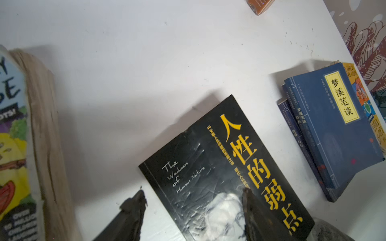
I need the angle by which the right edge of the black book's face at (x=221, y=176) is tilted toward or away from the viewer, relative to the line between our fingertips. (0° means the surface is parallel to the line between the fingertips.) Away from the viewer by 13°
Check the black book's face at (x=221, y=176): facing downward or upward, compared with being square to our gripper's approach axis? Upward
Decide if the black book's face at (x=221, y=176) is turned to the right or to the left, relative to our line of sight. To the right
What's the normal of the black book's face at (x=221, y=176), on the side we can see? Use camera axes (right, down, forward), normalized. (0.23, -0.12, -0.97)
